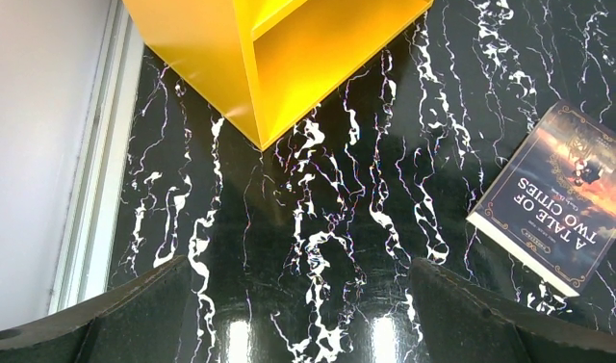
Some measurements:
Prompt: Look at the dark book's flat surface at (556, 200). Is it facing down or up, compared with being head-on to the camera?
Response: up

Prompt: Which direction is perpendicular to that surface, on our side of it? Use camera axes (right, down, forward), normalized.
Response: x=0.05, y=-0.37, z=-0.93

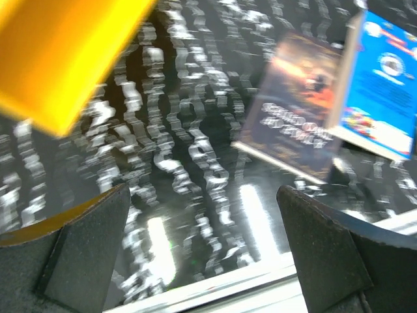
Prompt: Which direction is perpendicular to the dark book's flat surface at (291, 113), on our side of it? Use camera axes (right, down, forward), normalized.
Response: x=0.03, y=-0.17, z=-0.99

